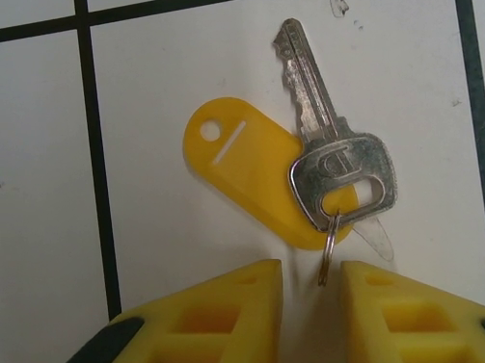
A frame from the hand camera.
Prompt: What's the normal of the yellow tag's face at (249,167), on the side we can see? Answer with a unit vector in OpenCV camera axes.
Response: [-0.28, 0.10, -0.95]

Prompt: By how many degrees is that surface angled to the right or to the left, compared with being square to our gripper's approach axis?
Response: left by 7°

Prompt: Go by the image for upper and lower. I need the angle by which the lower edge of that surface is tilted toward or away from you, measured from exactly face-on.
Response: away by 4°

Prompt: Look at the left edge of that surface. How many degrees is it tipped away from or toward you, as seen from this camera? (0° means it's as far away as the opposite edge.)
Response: away by 16°

